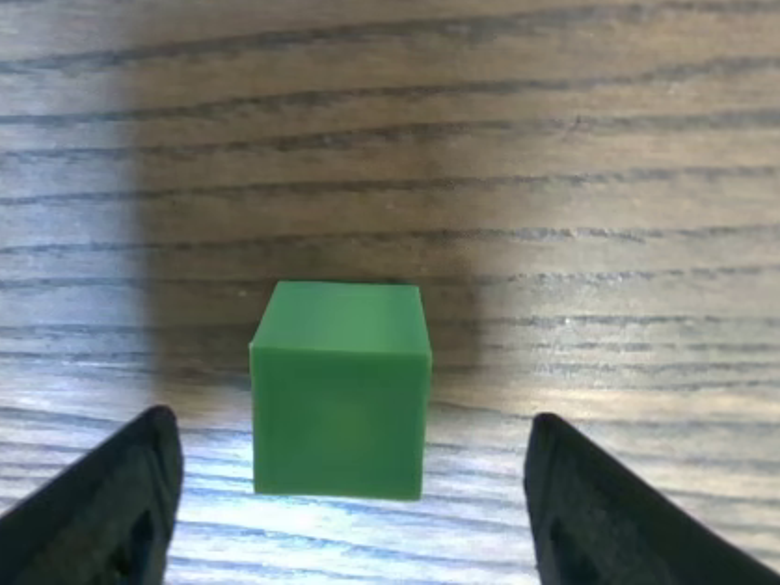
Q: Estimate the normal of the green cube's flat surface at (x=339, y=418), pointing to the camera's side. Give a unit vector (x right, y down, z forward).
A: x=0.05, y=0.31, z=-0.95
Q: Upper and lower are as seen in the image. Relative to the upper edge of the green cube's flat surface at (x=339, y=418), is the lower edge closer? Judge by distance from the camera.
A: No.
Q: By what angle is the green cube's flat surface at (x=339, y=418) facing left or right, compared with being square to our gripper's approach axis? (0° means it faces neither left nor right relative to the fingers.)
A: 0°.
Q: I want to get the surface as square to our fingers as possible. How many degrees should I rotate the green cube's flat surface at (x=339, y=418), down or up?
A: Turn it 14° down.
